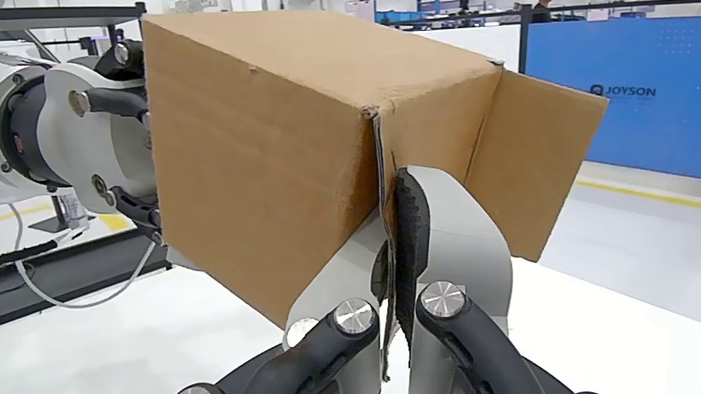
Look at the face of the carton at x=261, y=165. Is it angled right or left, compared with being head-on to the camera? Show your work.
Normal (right, down, forward): (-0.53, 0.34, -0.77)
Result: Left
